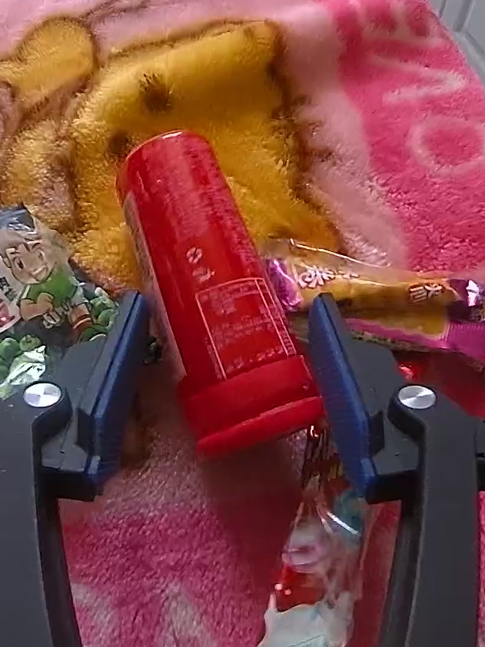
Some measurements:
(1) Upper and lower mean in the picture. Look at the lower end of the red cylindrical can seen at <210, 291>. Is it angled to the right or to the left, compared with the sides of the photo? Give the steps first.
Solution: Ends: lower <268, 444>; upper <156, 136>
Result: To the right
